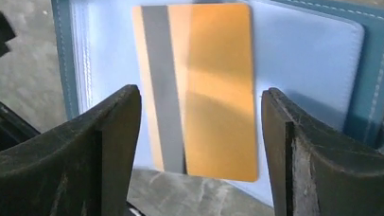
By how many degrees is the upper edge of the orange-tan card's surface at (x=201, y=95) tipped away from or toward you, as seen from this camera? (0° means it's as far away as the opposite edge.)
25 deg toward.
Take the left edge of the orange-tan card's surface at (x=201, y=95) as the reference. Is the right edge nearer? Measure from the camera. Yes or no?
Yes.
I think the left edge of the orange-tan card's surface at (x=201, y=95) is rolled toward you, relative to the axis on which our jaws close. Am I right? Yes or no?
No.
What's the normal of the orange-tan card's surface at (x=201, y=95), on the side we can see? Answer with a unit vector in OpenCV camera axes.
(-0.43, 0.41, -0.80)
